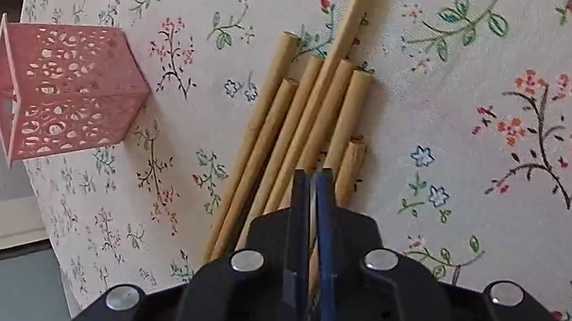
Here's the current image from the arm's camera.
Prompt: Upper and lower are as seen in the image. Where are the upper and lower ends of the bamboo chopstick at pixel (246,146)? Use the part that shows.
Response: (290,33) and (205,260)

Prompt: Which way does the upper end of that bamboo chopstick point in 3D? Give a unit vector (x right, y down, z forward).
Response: [0.35, -0.80, -0.49]

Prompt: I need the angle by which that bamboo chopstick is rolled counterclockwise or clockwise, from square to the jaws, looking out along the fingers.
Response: 22° clockwise.

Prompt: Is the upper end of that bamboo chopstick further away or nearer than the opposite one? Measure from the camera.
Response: Nearer.

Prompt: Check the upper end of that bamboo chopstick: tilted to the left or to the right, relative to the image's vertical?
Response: To the right.

